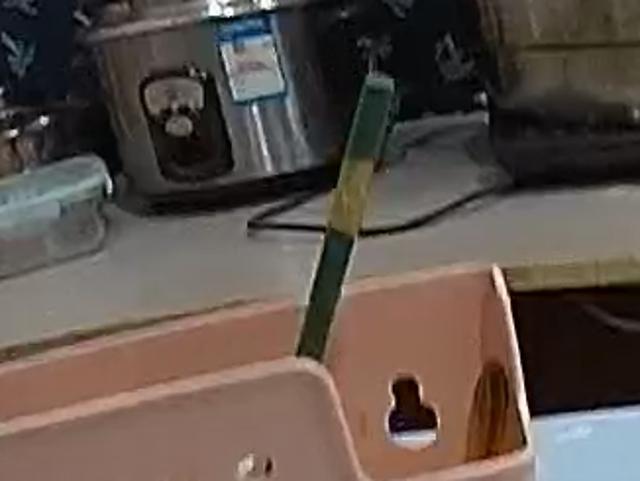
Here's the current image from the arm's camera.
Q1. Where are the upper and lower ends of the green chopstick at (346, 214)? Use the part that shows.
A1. (384, 72) and (308, 358)

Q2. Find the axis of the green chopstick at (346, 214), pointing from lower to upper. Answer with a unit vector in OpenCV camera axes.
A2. [0.24, -0.91, -0.33]

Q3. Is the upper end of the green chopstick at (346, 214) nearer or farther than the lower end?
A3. nearer

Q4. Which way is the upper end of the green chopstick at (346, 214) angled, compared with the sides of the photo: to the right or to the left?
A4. right

